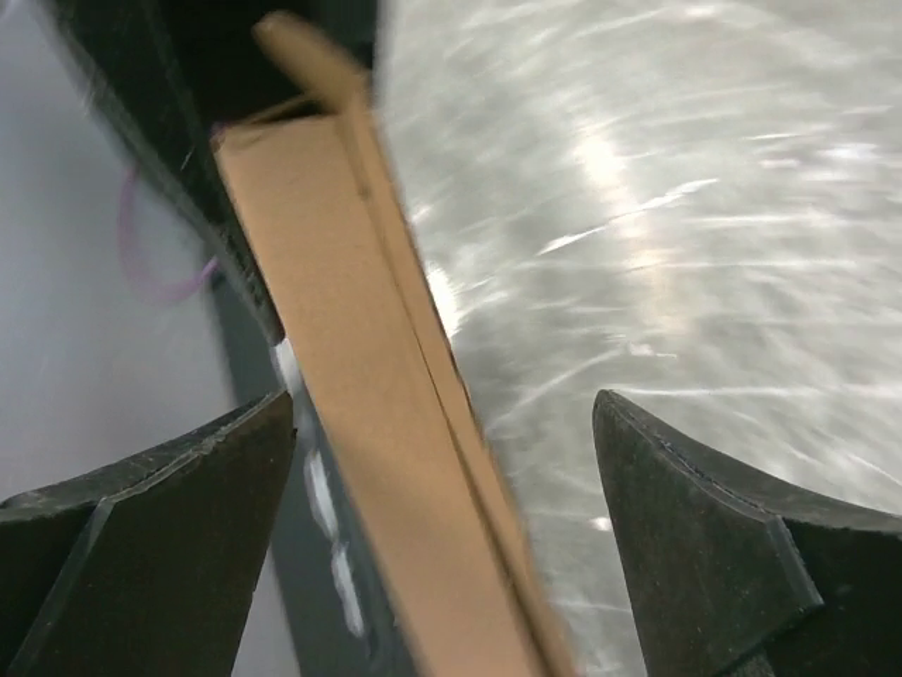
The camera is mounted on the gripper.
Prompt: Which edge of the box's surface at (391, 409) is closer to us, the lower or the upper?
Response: upper

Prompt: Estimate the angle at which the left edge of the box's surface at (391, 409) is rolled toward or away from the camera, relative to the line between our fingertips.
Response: toward by 6 deg

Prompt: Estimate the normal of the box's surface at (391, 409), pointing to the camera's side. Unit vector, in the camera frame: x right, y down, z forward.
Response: (0.07, 0.11, -0.99)

